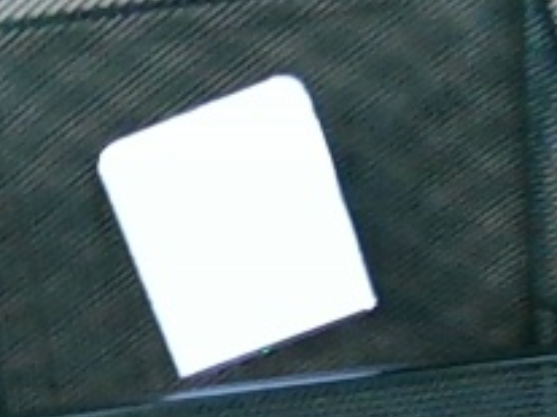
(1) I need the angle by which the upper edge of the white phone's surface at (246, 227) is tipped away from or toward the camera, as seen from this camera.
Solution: 0 deg.
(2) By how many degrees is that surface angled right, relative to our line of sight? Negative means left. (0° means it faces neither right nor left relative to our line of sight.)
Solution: 0
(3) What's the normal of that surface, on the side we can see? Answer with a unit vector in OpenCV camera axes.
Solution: x=0.04, y=-0.01, z=-1.00
